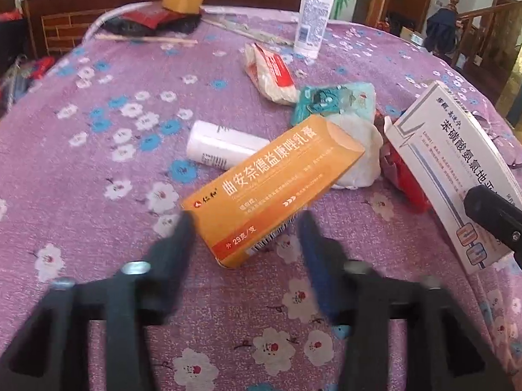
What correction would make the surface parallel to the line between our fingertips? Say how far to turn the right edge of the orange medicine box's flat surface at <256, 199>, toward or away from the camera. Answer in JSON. {"turn": "away", "degrees": 1}
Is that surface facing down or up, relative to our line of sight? Up.
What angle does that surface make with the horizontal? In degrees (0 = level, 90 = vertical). 17 degrees.
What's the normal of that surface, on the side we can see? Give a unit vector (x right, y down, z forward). (0.04, -0.38, -0.92)
